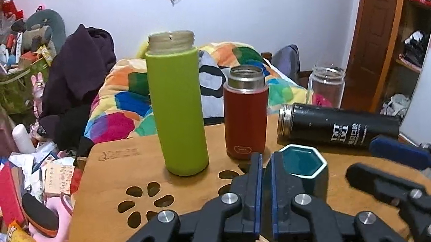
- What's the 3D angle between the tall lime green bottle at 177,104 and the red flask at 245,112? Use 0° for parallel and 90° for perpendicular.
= 4 deg.
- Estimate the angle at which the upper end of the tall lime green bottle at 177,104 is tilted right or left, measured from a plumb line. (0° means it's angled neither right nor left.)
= Right by 1 deg.
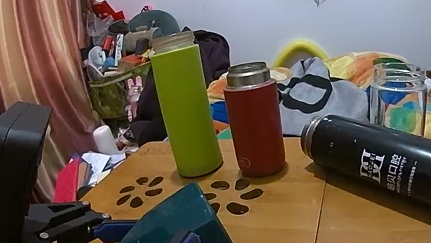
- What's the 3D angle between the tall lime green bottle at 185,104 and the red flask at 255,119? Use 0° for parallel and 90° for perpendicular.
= 2 deg.
